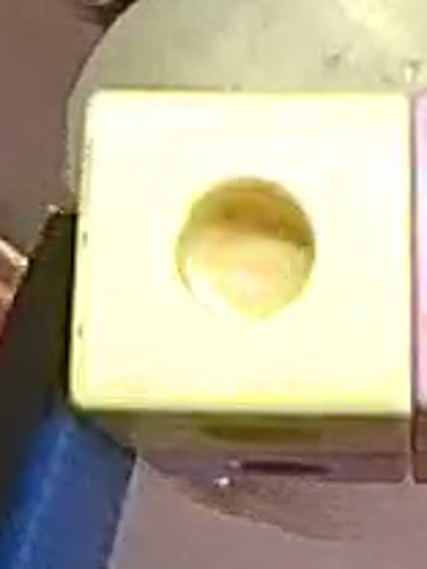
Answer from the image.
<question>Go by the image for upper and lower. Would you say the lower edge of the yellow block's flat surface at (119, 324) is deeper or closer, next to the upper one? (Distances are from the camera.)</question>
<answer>closer</answer>
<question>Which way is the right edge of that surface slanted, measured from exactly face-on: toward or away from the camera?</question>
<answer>toward</answer>
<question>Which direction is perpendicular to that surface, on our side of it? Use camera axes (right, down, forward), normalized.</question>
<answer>x=-0.11, y=-0.16, z=-0.98</answer>
